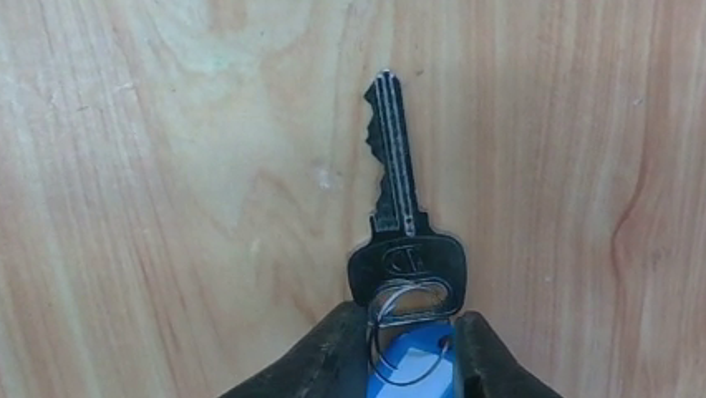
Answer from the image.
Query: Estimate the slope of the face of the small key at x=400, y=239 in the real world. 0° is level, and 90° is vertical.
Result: 3°.
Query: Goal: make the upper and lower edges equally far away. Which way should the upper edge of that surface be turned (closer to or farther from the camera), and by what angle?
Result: Turn it 23° farther from the camera.
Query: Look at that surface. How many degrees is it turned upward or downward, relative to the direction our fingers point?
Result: 27° upward.
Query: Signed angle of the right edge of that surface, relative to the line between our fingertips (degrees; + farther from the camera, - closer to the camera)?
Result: 6
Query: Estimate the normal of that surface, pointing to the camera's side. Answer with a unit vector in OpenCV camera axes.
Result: x=-0.02, y=0.34, z=-0.94
